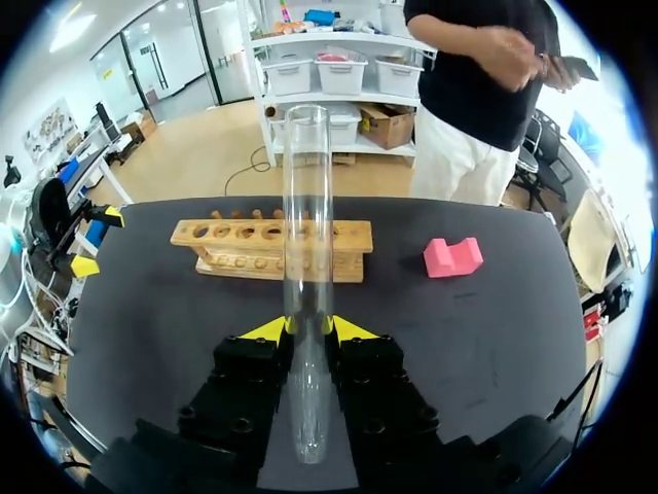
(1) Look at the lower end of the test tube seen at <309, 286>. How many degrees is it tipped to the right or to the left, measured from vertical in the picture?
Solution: right by 1°
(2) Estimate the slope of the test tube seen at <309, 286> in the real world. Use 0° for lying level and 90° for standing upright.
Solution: 27°
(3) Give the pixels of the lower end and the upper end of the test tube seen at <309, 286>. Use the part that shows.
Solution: <313, 463> and <308, 105>
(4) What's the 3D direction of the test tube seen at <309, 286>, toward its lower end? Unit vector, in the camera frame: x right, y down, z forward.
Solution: (0.02, 1.00, -0.09)
